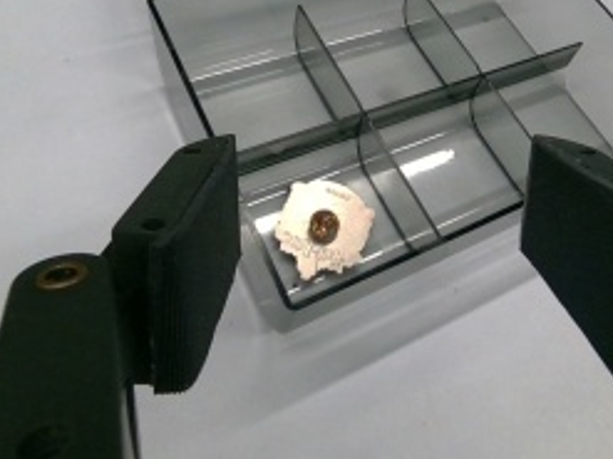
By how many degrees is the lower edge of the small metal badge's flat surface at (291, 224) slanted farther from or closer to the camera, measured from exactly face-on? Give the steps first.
Normal (right, down, forward): (0.12, -0.43, -0.90)
Result: closer to the camera by 26°
